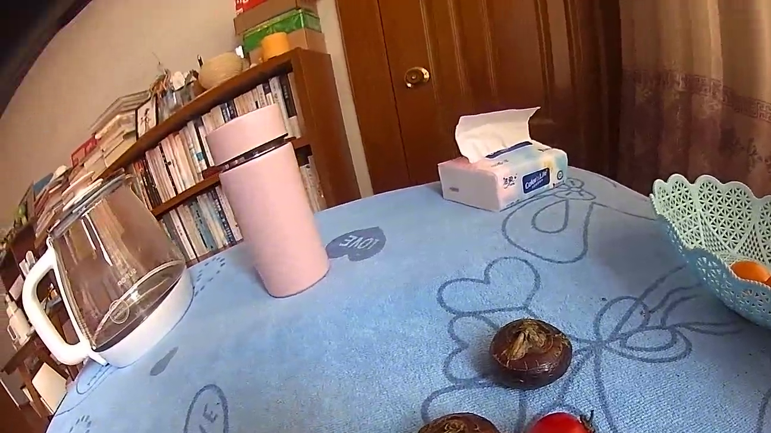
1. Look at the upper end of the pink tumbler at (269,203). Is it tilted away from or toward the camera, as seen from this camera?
Toward.
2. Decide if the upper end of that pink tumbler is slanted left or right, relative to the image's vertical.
Left.
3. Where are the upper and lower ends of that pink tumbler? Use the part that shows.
(243,115) and (302,290)
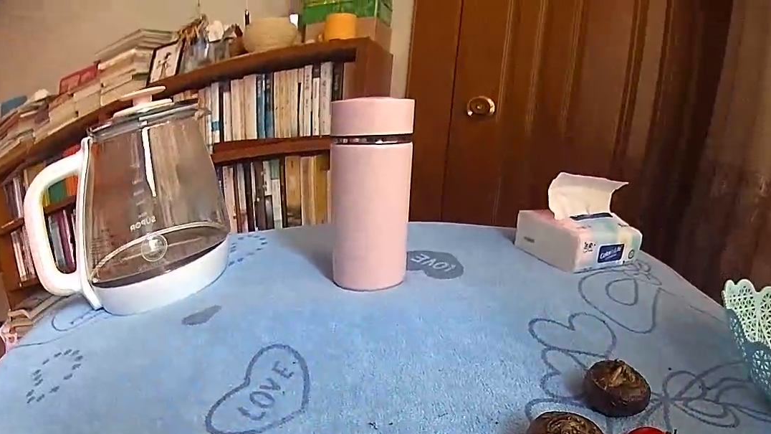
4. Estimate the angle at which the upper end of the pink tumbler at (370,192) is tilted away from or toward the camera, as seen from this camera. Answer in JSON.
{"direction": "toward", "degrees": 11}
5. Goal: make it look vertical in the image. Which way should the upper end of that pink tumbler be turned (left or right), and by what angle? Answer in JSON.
{"turn": "right", "degrees": 1}
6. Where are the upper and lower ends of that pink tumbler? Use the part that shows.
(369,97) and (373,290)
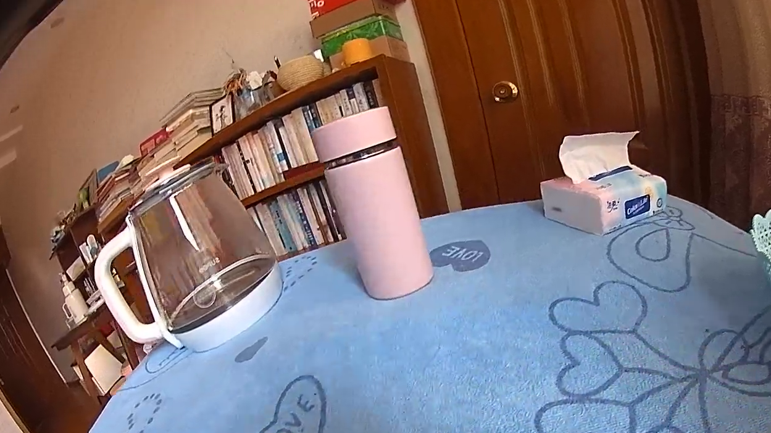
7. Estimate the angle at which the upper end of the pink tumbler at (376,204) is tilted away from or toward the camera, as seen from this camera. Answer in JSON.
{"direction": "toward", "degrees": 13}
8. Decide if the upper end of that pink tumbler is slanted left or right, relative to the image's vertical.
Left.
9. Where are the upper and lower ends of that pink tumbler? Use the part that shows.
(347,116) and (406,294)
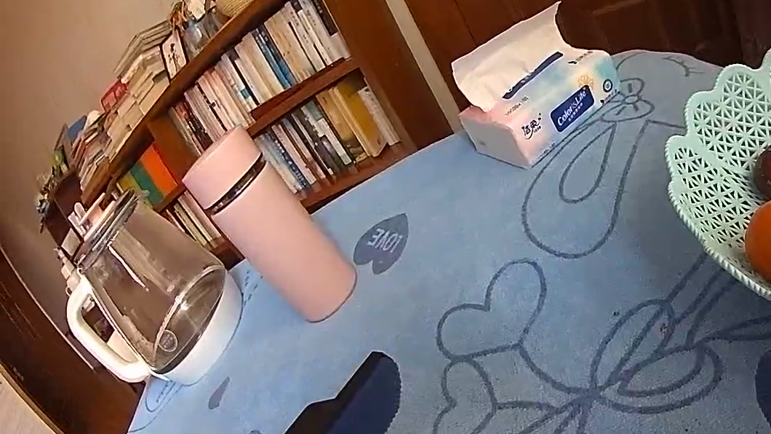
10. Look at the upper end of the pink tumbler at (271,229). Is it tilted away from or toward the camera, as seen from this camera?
Toward.
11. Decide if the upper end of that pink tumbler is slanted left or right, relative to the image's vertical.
Left.
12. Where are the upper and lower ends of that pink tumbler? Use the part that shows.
(210,146) and (339,307)
